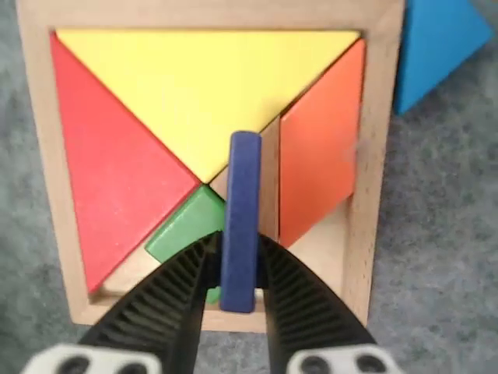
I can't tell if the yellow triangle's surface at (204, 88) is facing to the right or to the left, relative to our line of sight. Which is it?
left
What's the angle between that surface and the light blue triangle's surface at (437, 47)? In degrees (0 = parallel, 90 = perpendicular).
1 deg
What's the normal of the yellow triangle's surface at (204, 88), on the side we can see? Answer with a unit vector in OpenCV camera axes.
[-0.11, 0.27, -0.96]
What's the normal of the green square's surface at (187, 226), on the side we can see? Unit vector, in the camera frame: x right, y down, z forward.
[-0.07, 0.32, -0.95]
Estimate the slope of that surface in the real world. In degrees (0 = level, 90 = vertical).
2 deg
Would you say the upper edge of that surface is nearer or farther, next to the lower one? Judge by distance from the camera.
nearer
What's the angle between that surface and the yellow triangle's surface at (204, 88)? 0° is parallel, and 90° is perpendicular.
4 deg
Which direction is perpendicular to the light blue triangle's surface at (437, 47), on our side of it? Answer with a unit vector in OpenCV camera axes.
[-0.11, 0.29, -0.95]
